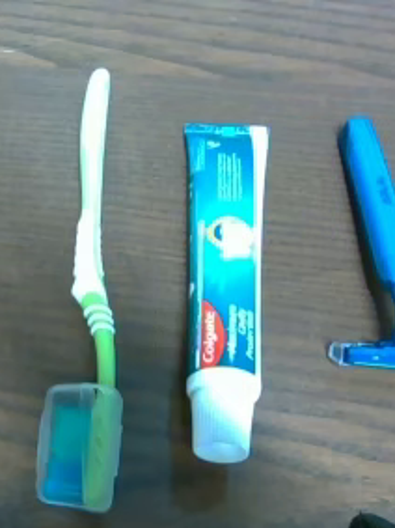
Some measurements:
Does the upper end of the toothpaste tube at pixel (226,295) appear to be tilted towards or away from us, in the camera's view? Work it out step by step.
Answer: Ends: upper (232,121); lower (220,462)
Axis, lower to upper (right, down, forward): (0.04, -0.78, 0.63)
Result: away
